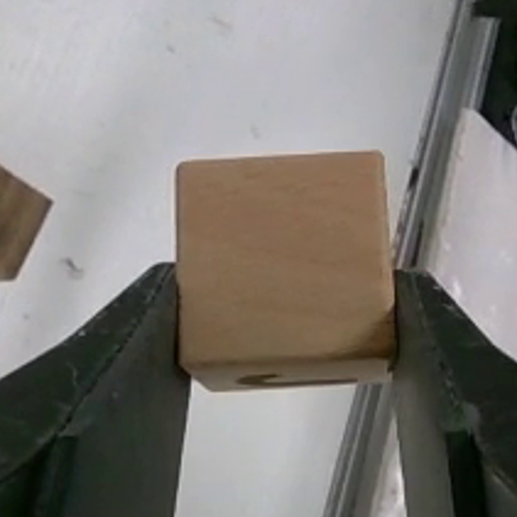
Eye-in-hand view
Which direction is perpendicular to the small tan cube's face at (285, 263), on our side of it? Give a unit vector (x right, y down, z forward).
[-0.12, -0.27, -0.95]
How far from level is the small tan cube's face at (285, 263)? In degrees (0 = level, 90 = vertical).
51 degrees
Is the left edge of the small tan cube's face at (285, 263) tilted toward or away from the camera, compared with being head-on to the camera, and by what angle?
6 degrees away
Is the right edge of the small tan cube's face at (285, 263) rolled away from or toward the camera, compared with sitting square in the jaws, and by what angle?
3 degrees toward
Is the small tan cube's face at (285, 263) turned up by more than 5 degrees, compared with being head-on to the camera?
yes
